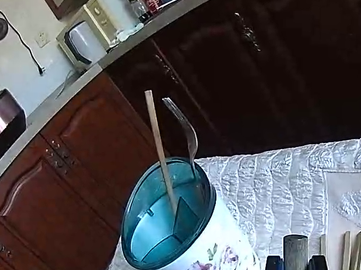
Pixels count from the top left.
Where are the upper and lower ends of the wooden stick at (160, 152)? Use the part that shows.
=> (147, 90) and (176, 214)
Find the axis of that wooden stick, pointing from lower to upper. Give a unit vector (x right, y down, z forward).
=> (-0.23, -0.97, 0.04)
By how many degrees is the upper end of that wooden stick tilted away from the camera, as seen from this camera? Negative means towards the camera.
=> 0
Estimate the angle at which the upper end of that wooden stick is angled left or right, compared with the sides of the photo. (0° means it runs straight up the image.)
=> Left by 13°
